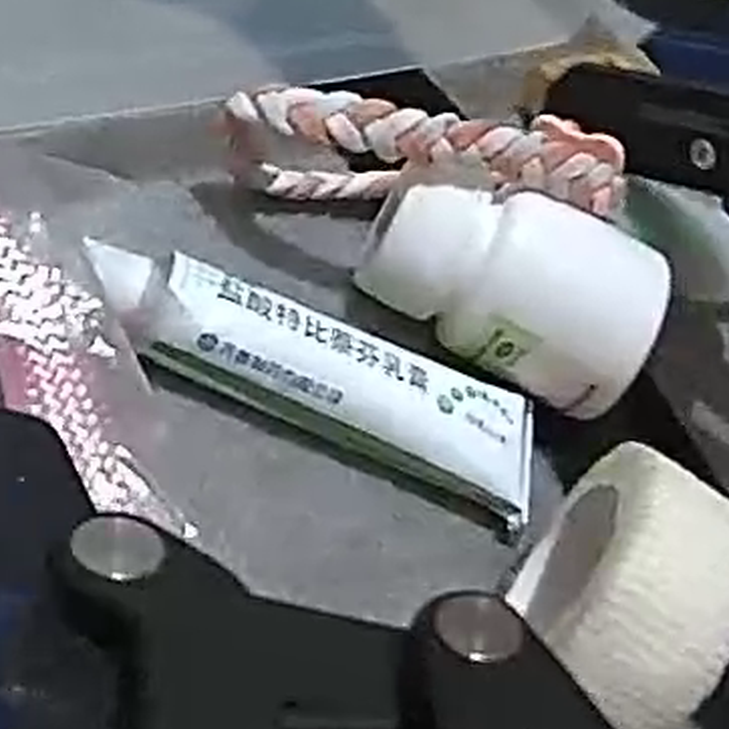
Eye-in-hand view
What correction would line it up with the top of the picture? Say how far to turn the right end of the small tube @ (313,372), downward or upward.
Turn it 25° upward.

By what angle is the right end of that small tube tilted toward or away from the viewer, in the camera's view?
20° away from the viewer.

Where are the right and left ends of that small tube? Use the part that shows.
(546,477) and (77,263)

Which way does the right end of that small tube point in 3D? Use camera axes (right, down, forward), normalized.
x=0.84, y=0.39, z=0.37

